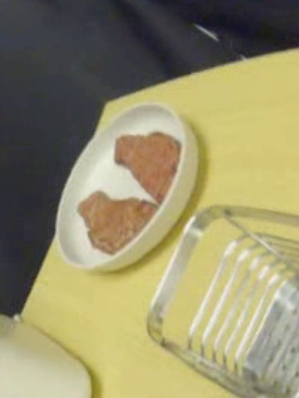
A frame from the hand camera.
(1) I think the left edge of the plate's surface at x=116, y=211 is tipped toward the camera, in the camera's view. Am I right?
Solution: no
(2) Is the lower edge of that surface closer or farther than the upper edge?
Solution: closer
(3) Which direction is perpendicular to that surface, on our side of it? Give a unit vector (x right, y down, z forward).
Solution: (-0.74, -0.44, -0.51)
